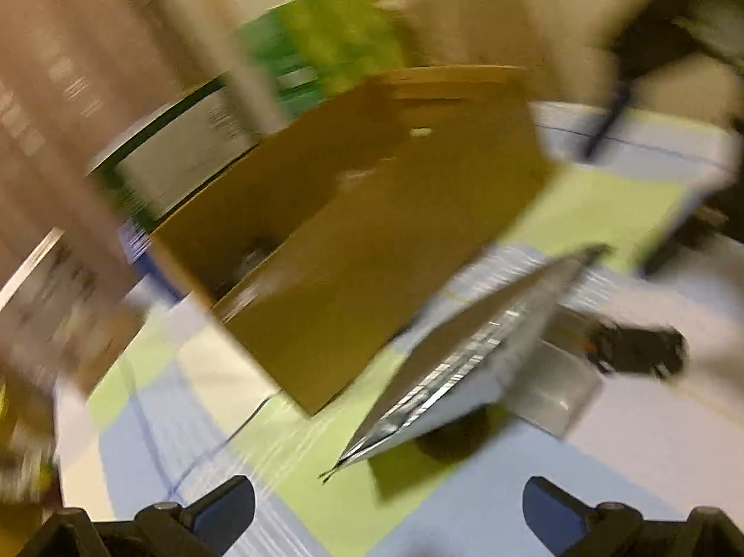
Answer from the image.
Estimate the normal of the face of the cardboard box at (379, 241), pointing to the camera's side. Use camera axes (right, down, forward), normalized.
x=0.61, y=0.30, z=-0.73
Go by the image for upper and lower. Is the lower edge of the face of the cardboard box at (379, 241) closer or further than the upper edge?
further
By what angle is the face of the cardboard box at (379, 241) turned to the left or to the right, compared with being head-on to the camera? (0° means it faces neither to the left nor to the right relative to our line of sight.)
40 degrees right
